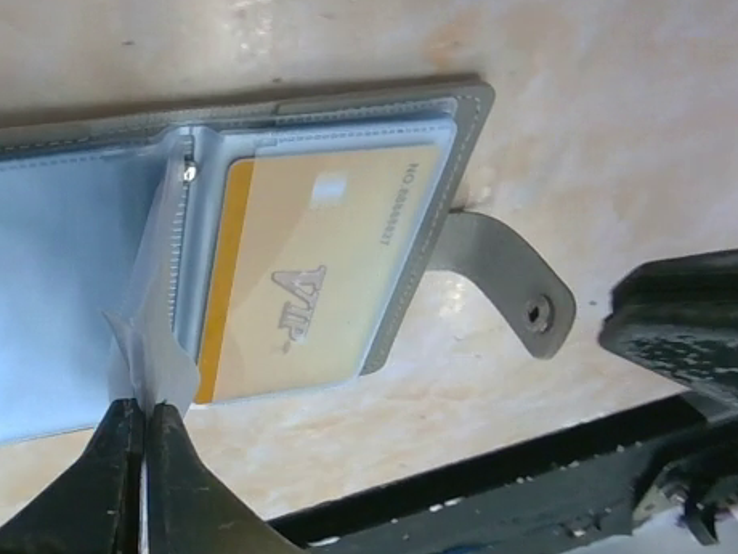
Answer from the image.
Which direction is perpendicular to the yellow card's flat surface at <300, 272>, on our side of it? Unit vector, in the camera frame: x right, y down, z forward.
x=0.46, y=0.63, z=-0.63
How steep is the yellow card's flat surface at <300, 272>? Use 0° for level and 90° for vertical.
1°
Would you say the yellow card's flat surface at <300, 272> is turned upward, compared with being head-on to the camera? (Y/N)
N
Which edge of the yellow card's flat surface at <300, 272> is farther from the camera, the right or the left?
the right edge
